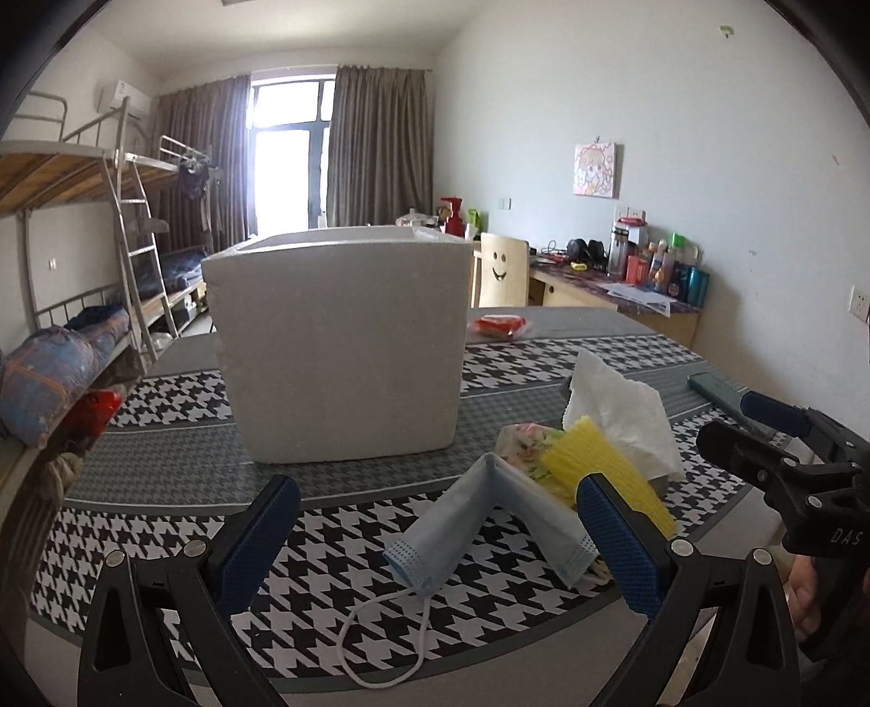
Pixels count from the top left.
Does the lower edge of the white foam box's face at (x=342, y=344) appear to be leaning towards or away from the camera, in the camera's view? Away.
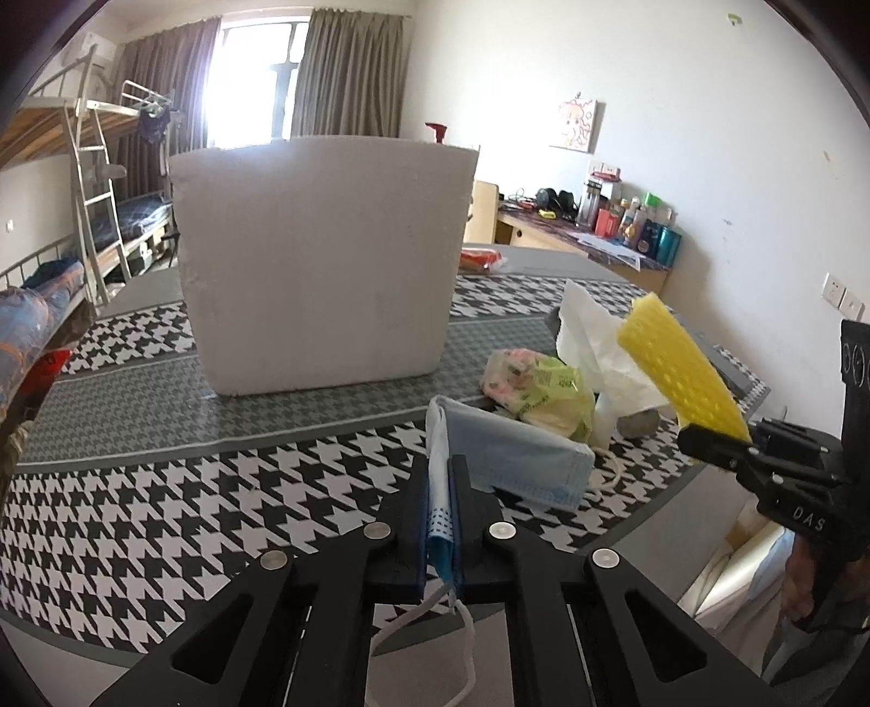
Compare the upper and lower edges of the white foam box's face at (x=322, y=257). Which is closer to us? Upper.
